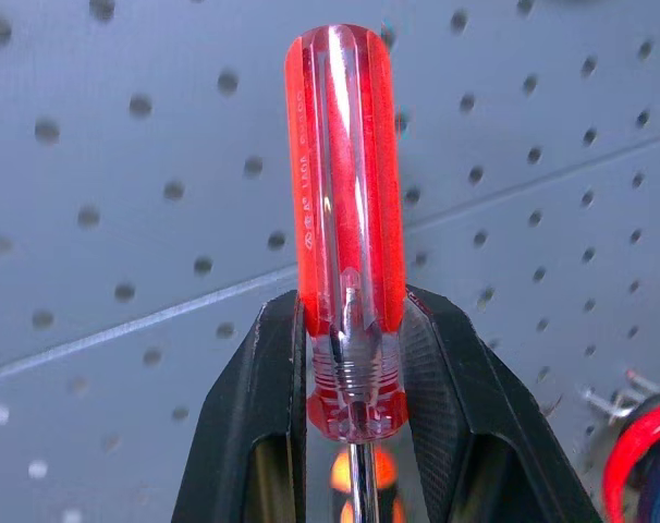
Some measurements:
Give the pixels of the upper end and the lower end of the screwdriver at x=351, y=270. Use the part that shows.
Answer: x=337, y=24 and x=364, y=522
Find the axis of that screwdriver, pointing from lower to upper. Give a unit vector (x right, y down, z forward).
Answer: [-0.06, -0.99, -0.09]
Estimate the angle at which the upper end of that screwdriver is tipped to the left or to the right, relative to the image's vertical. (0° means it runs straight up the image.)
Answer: To the left by 3°.
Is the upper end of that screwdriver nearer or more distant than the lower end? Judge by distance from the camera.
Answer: Nearer.
